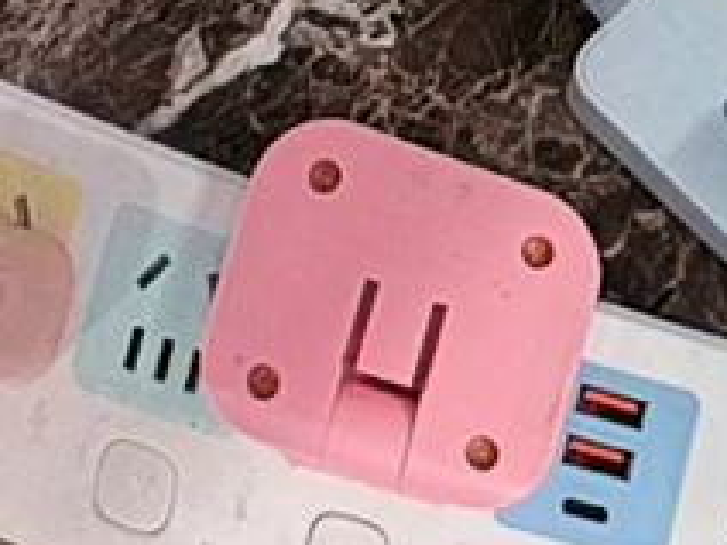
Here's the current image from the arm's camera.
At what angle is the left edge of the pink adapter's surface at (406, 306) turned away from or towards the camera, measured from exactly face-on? 1° away
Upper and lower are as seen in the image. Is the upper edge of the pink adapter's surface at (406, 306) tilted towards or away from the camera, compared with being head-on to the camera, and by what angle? 3° away
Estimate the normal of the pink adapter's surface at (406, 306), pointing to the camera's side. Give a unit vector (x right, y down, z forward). x=-0.05, y=-0.07, z=-1.00
